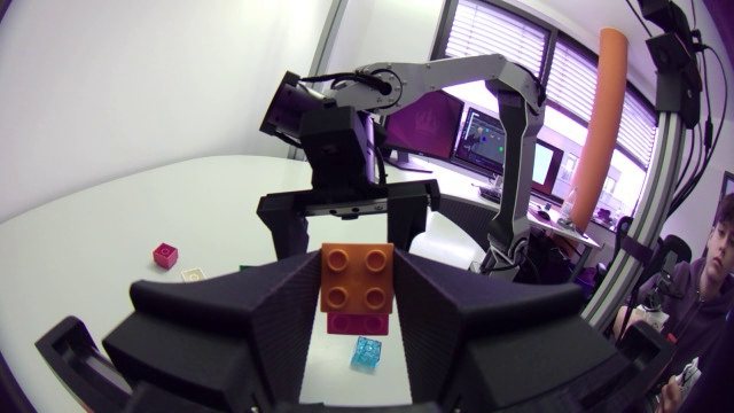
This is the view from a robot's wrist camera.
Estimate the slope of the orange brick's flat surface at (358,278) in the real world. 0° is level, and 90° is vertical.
60°
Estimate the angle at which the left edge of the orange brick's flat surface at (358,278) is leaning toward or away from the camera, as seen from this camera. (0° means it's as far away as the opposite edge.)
5° away
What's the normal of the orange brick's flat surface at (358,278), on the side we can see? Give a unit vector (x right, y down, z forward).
(-0.05, -0.17, -0.98)
